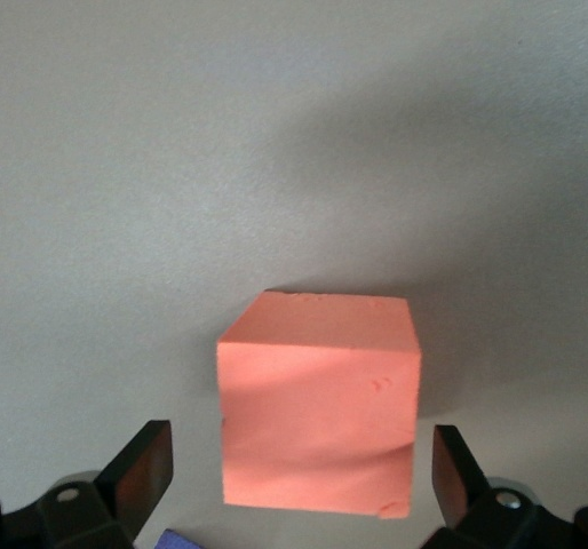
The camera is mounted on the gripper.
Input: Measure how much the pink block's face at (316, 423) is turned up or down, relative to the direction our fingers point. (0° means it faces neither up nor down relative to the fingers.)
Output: Down by 8°.
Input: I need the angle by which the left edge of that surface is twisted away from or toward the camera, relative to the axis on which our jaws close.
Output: Away from the camera by 3°.
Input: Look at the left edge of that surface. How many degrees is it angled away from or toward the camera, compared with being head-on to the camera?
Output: Away from the camera by 6°.
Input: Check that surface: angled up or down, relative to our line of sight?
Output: Down.
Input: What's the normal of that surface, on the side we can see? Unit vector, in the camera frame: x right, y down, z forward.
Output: [-0.13, 0.21, -0.97]
